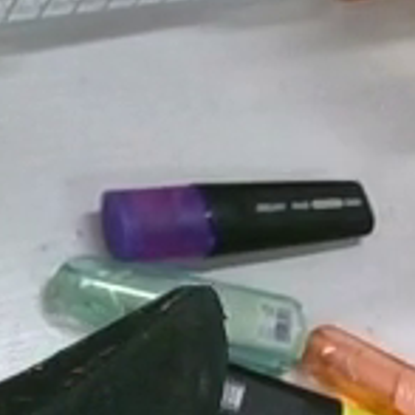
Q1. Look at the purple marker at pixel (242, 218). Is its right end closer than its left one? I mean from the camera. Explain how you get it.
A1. Ends: right (373, 210); left (104, 227)
Axis, left to right (right, down, forward): [0.87, -0.05, 0.50]
Result: no

